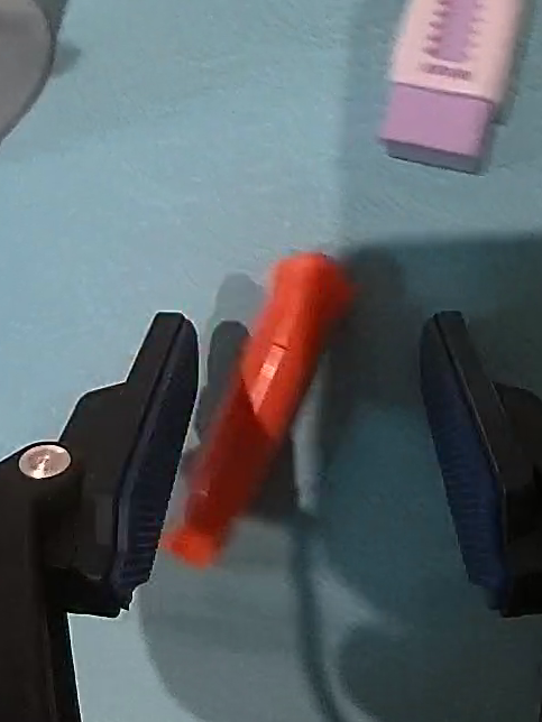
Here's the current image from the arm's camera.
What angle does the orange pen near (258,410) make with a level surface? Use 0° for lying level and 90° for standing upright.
0 degrees.
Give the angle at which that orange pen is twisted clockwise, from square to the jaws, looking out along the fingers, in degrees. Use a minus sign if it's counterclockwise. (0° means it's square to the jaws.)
27
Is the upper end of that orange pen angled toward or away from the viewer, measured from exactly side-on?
Toward.
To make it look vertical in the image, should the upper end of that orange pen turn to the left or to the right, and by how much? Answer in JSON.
{"turn": "left", "degrees": 25}
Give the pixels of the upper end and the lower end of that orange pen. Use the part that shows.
(328,256) and (186,561)
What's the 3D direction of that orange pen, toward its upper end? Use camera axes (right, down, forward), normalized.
(0.41, -0.91, -0.08)
